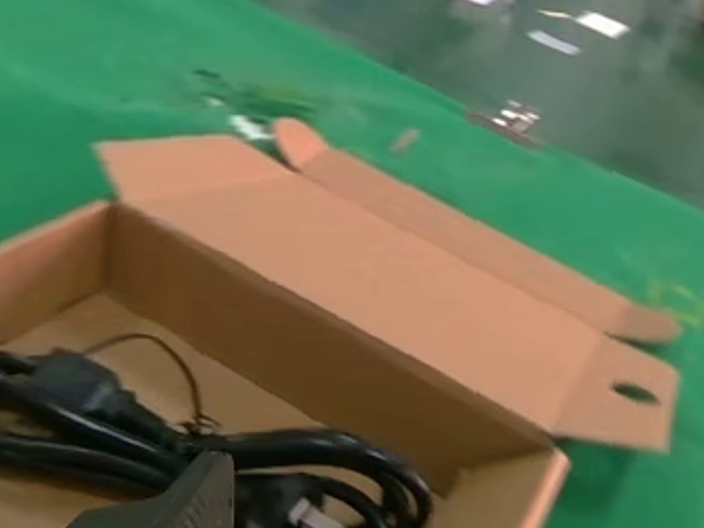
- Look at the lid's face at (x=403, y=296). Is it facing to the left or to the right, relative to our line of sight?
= right
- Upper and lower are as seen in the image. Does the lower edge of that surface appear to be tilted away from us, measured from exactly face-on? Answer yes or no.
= no
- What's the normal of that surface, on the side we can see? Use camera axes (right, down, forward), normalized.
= [0.36, -0.88, -0.32]
